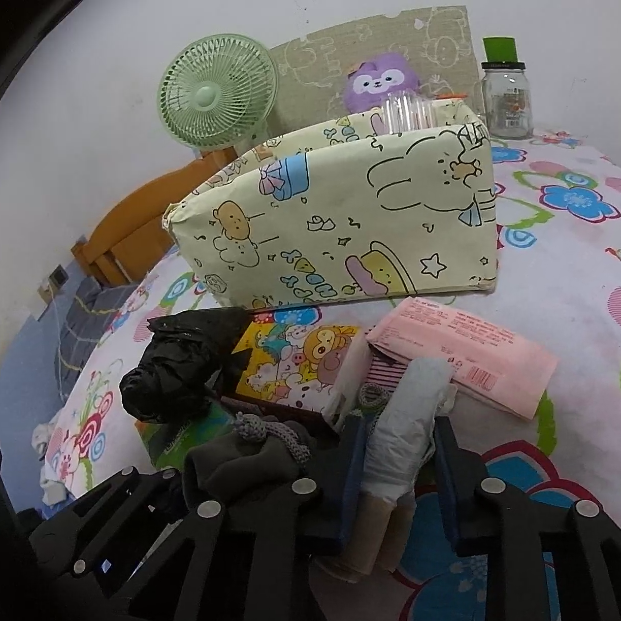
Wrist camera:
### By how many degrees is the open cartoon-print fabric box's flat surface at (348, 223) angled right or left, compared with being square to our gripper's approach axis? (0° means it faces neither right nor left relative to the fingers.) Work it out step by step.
Normal (right, down, forward): x=-0.25, y=0.71, z=-0.66
Fingers: x=0.26, y=-0.14, z=0.95
Result: left by 5°

